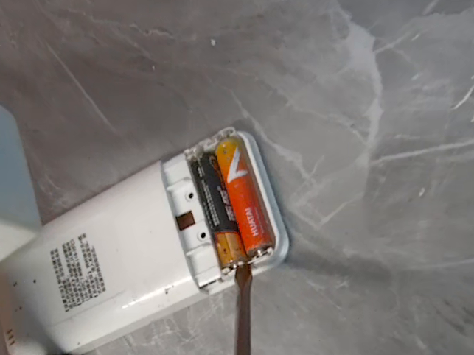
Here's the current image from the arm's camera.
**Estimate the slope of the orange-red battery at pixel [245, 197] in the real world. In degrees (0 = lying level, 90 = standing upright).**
0 degrees.

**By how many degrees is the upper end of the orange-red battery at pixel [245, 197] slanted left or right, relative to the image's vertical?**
17 degrees left.

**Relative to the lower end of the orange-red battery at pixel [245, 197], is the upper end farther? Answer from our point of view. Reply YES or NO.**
YES

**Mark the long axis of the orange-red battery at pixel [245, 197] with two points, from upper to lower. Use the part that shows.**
[226, 138] and [262, 254]

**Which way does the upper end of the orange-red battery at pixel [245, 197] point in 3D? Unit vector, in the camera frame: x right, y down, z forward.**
[-0.29, -0.85, 0.45]

